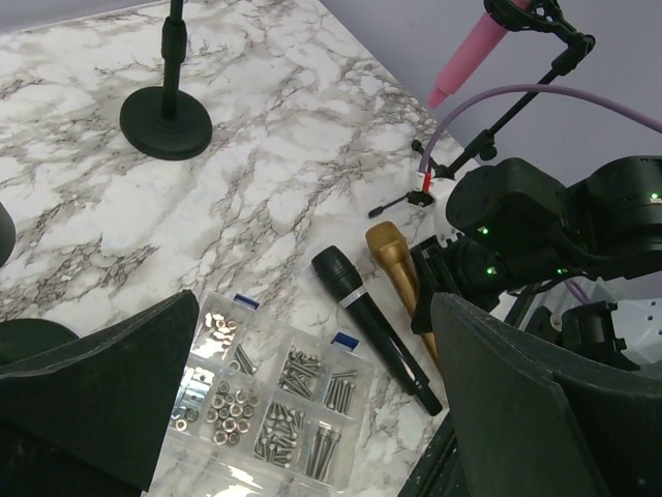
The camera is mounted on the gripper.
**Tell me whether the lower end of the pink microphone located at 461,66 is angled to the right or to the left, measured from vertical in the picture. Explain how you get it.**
Ends: lower 429,106; upper 496,21
Result: left

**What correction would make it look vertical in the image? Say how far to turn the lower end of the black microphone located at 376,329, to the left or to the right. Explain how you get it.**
Ends: lower 437,414; upper 321,252
Result: turn it left by 36 degrees

